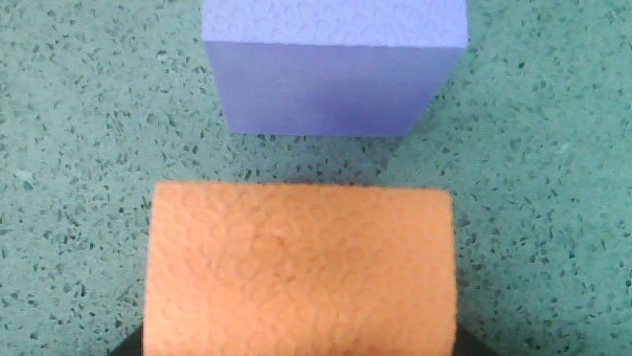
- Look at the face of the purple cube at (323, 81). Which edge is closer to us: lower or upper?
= the upper edge
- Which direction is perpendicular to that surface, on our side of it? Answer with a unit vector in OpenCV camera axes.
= (-0.01, 0.96, -0.27)
